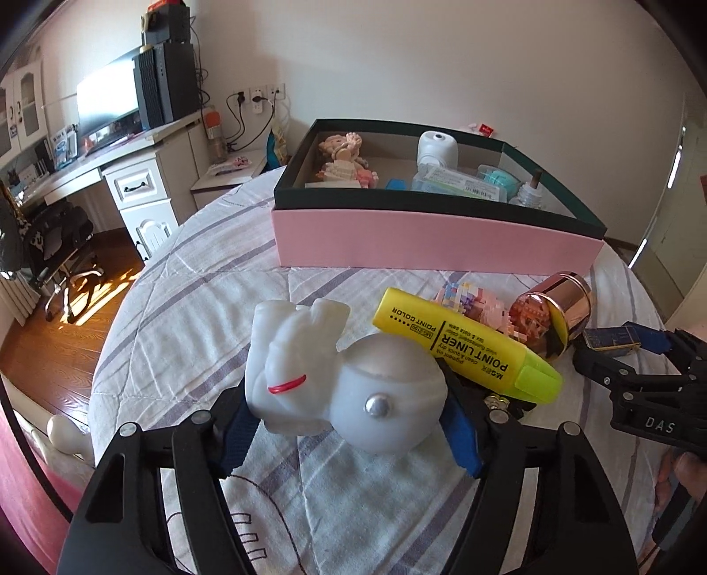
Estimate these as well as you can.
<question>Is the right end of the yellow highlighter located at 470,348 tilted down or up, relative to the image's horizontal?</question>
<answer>down</answer>
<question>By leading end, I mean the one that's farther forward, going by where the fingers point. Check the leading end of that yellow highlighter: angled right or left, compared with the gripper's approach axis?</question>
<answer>left</answer>
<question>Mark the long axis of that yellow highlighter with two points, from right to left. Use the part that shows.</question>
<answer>556,395 and 381,300</answer>
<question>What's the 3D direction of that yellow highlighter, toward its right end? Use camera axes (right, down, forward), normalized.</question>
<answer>x=0.85, y=0.45, z=-0.29</answer>
